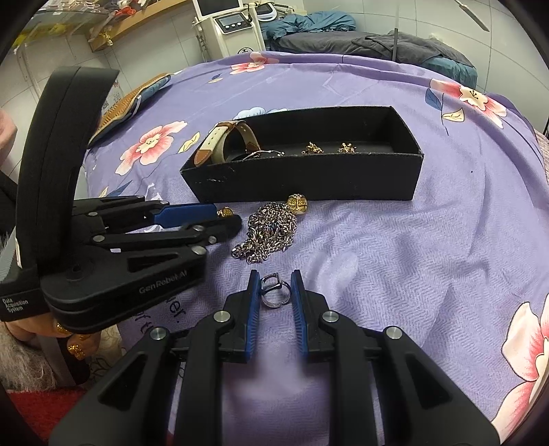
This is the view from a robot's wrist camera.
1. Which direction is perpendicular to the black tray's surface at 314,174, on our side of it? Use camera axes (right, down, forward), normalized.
[-0.22, 0.76, -0.61]
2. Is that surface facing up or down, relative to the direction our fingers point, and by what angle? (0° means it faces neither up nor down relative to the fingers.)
down by 36 deg
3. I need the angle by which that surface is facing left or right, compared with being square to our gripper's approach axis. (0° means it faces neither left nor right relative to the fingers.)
left by 15 deg
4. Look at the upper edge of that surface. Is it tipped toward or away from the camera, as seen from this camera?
toward
